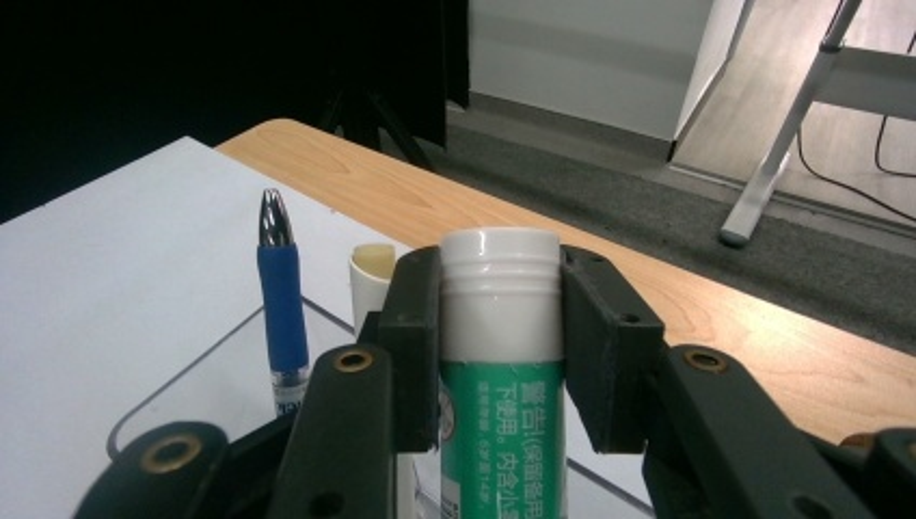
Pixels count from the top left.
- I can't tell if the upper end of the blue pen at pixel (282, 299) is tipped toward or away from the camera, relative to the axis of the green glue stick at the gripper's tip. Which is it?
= Toward the camera
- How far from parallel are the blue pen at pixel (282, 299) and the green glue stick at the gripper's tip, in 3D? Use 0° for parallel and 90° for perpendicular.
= 19 degrees
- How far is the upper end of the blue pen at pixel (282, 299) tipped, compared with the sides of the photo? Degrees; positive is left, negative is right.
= 6
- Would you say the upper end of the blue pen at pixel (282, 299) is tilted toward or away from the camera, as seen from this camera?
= Toward the camera
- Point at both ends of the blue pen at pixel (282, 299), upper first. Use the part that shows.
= (271, 189) and (294, 411)
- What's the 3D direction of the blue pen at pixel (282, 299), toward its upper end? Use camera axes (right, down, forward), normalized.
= x=-0.02, y=-0.98, z=-0.20
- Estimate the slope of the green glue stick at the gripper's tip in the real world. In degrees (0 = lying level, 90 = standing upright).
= 39 degrees
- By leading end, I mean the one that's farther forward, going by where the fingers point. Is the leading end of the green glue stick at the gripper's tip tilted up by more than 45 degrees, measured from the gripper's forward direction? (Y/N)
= Y
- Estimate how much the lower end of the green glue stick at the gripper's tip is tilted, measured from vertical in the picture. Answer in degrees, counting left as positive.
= -2
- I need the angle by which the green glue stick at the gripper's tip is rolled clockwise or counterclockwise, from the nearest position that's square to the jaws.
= Counterclockwise by 2 degrees
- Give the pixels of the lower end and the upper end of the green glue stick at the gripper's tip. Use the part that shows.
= (507, 518) and (494, 227)
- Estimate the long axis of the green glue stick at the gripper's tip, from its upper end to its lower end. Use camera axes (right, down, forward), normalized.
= x=0.03, y=0.99, z=-0.13
